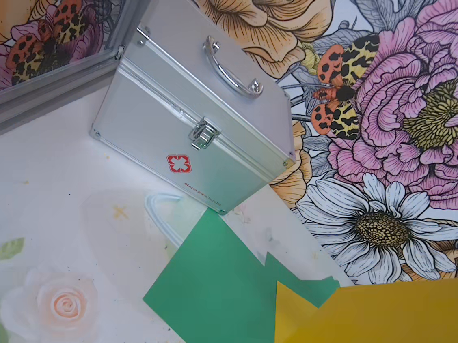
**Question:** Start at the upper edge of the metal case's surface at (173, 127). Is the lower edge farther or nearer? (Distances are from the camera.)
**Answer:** Farther.

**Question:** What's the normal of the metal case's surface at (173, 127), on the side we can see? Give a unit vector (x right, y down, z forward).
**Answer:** [-0.05, 0.68, -0.73]

